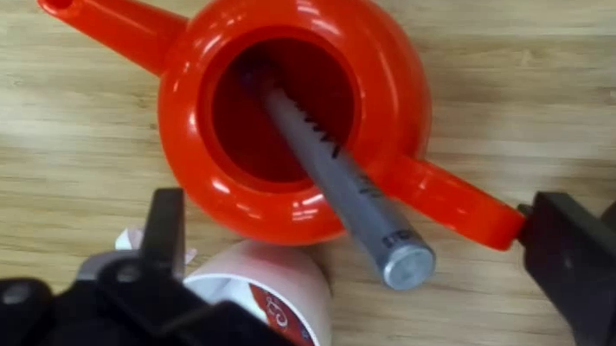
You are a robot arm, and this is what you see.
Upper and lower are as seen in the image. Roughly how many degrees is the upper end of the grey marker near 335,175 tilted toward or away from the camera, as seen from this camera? Away by 54 deg.
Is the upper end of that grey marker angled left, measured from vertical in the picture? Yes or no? Yes.
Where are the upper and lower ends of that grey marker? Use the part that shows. 253,73 and 422,282
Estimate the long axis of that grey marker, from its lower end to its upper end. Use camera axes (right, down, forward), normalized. [-0.36, -0.49, 0.79]
